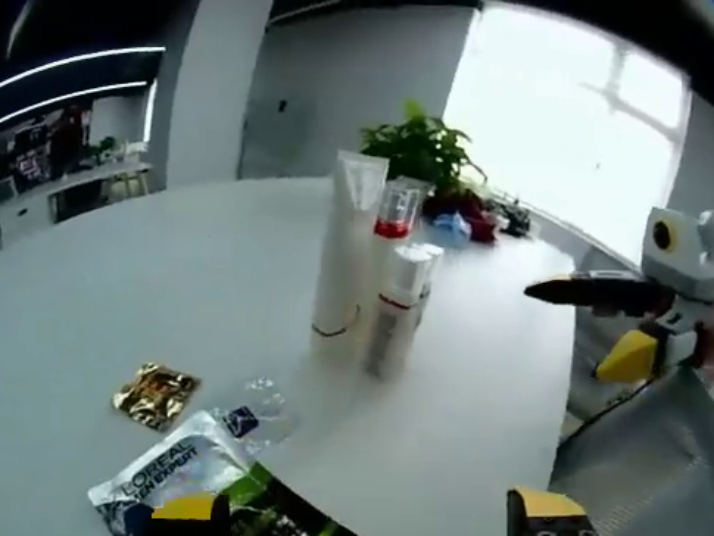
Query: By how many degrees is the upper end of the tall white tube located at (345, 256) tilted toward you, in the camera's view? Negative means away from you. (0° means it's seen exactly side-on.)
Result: 24
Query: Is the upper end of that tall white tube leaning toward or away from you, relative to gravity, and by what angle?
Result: 1° toward me
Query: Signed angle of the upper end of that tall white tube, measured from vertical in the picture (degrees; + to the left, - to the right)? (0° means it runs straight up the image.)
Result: -10
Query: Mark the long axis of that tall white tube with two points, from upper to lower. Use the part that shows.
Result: (365, 154) and (328, 360)
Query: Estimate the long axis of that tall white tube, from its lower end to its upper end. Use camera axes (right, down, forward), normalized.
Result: x=0.17, y=-0.90, z=-0.39
